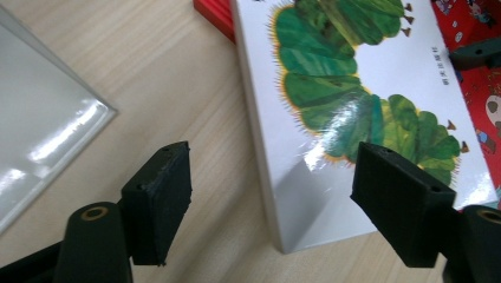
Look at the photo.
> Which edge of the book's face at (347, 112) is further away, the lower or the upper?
upper
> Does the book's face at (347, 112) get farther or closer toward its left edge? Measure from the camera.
closer
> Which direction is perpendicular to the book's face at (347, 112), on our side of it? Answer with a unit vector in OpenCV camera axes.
[0.19, -0.18, -0.96]
